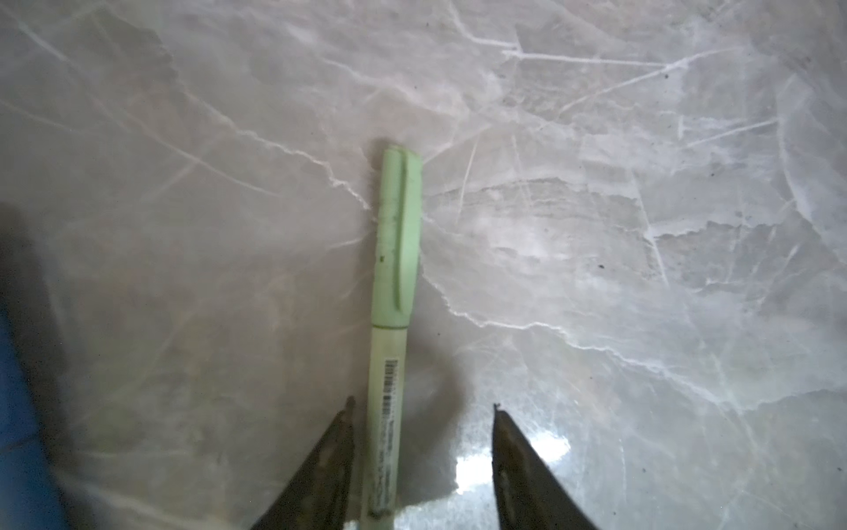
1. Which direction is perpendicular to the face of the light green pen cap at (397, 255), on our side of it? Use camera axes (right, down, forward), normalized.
[0.20, -0.06, -0.98]
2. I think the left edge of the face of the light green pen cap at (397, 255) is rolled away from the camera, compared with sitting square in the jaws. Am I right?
No
